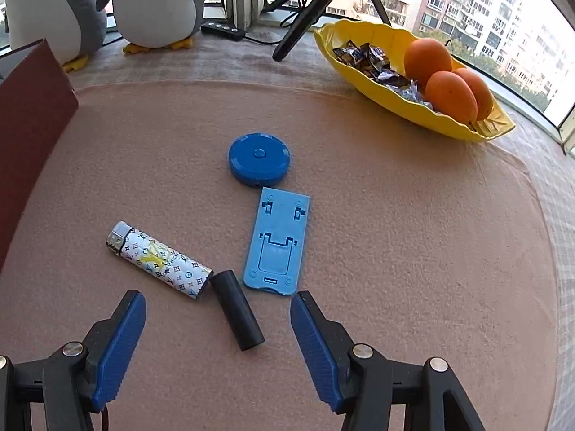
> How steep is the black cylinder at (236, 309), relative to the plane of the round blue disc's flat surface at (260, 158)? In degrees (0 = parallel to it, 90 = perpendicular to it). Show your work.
Ends: upper (219, 272); lower (254, 346)
Axis, lower to upper (right, down, forward): [-0.49, -0.81, 0.32]
Other normal: [0.17, -0.42, -0.89]
Result: 1°
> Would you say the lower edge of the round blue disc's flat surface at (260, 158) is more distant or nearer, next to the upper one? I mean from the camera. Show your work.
Normal (right, down, forward): [0.17, -0.42, -0.89]
Result: Nearer
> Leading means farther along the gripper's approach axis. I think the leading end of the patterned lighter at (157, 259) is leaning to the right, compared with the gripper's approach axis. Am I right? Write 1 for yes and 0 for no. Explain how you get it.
Ends: left (111, 230); right (203, 286)
Axis, right to left (right, down, forward): [-0.90, -0.43, 0.06]
Fingers: [-0.25, -0.23, 0.94]
Result: 0
